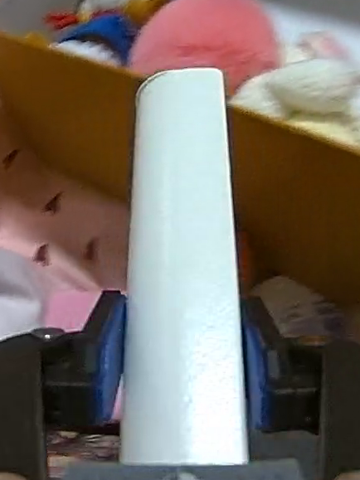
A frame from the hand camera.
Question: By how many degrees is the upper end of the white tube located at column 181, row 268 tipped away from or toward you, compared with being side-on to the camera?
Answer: away by 36°

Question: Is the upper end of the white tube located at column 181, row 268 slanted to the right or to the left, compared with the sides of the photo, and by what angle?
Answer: 0°

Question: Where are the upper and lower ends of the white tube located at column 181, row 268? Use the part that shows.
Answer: column 181, row 69 and column 181, row 465

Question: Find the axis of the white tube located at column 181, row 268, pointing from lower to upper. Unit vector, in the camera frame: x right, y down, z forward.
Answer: x=0.00, y=-0.83, z=0.56

